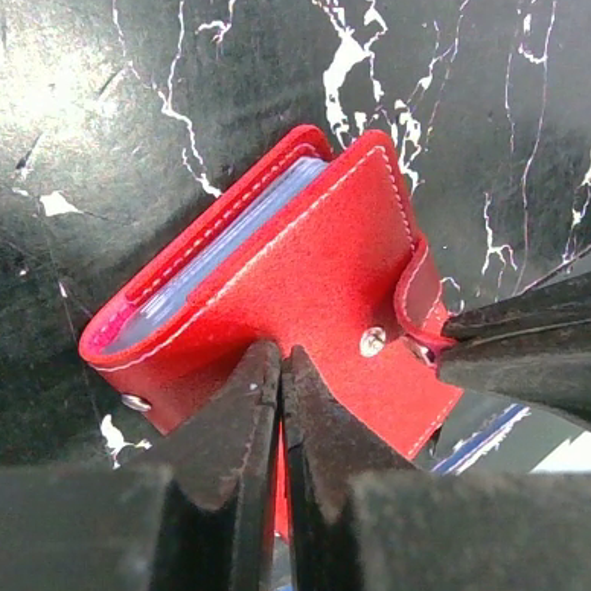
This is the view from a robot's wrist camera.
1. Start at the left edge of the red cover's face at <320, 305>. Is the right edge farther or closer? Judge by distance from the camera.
Farther.
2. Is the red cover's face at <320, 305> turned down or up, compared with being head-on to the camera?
Down.
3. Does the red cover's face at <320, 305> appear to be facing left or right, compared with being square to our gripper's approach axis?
Right.
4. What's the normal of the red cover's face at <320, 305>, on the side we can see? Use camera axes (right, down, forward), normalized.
(0.64, 0.40, -0.66)
